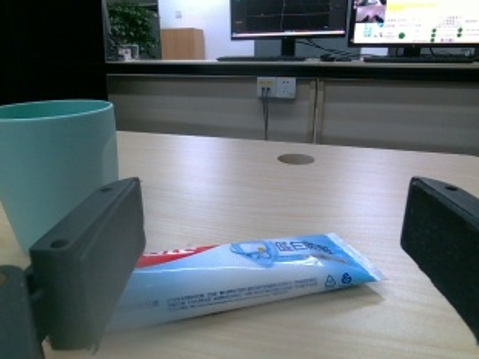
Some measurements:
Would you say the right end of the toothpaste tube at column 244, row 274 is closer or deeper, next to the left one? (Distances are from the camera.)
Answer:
Deeper
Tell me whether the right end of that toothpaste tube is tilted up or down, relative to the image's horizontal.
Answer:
Up
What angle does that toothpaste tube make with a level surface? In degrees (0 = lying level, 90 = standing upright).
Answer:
5 degrees
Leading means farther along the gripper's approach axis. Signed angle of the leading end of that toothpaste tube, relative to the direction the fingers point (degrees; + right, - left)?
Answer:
70
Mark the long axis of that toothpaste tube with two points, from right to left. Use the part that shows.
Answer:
column 378, row 254 and column 107, row 295
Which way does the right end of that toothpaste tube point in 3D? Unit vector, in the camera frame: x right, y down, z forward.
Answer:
(0.94, -0.04, 0.33)
